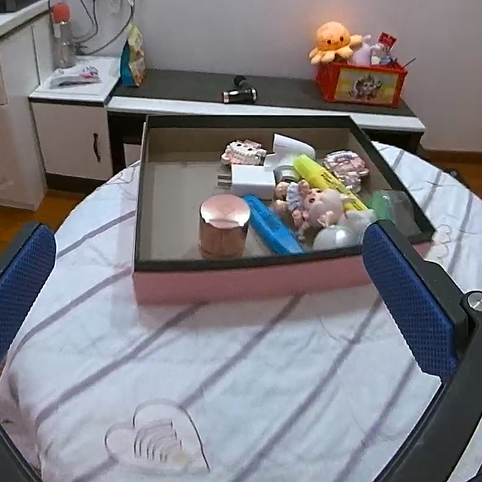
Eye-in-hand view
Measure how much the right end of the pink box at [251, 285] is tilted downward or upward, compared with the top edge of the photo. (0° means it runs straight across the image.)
Up by 5°
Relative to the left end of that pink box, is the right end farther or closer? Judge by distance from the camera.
Farther
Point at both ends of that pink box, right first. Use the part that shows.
[368, 269] and [133, 289]
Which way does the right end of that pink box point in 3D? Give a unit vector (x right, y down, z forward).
[0.98, -0.05, 0.19]
